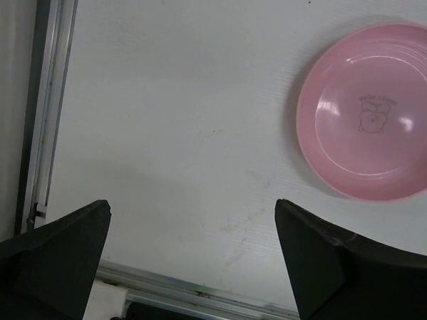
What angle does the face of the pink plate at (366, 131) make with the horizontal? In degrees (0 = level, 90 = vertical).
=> 2 degrees
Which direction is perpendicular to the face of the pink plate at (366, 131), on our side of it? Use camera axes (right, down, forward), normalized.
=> [0.00, 0.11, -0.99]
